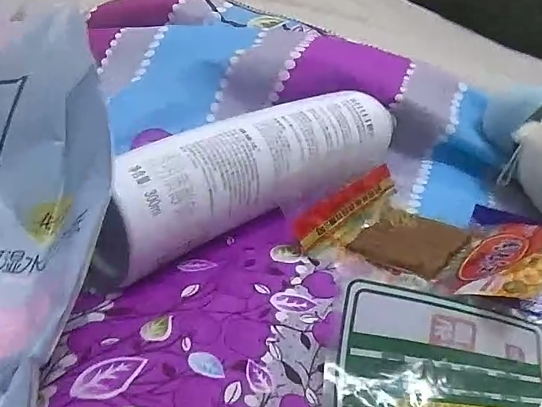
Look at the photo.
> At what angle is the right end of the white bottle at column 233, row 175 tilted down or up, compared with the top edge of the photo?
up by 24 deg
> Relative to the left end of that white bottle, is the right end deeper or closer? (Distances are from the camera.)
deeper
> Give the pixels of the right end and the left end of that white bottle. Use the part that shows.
column 394, row 117 and column 82, row 253
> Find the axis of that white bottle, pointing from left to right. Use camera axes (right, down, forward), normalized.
x=0.69, y=-0.32, z=0.65
